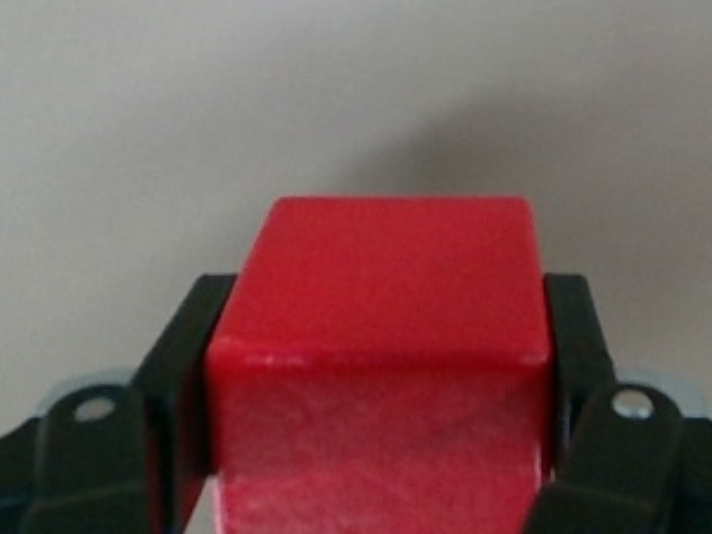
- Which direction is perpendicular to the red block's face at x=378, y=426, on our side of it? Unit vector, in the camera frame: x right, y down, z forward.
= (-0.12, 0.42, -0.90)
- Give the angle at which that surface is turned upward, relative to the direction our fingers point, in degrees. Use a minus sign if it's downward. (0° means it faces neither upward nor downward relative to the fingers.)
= -2
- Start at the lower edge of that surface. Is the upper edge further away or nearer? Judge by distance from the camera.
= nearer
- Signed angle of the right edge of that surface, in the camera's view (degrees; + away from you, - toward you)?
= -6
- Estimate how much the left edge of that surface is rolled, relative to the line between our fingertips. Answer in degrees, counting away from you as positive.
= 2
